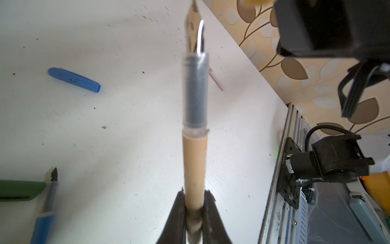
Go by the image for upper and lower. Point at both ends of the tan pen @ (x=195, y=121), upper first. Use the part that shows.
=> (x=195, y=0) and (x=194, y=243)
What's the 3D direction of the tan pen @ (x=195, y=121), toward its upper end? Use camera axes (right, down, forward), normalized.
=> (0.01, -0.93, -0.37)
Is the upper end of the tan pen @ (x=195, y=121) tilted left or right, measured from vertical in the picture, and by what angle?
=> 0 degrees
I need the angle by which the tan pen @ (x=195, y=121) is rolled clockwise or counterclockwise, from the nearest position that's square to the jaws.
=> 0 degrees
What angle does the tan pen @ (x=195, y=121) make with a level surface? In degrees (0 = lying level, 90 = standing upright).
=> 41 degrees
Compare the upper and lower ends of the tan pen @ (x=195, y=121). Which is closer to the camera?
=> Upper
